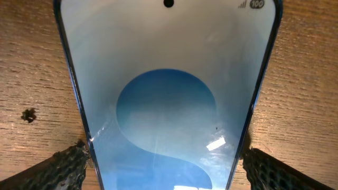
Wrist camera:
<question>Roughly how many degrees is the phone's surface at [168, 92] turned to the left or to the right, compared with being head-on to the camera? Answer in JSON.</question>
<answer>{"direction": "right", "degrees": 2}</answer>
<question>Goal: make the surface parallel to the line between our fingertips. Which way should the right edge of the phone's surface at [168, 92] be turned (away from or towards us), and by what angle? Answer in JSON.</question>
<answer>{"turn": "towards", "degrees": 2}</answer>
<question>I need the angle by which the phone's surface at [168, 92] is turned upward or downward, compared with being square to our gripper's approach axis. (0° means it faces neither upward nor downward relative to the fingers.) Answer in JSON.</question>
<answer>{"direction": "down", "degrees": 1}</answer>
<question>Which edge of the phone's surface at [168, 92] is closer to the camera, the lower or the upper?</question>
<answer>Upper.</answer>
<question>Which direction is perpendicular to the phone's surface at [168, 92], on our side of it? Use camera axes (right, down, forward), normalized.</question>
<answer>[0.03, 0.45, -0.89]</answer>
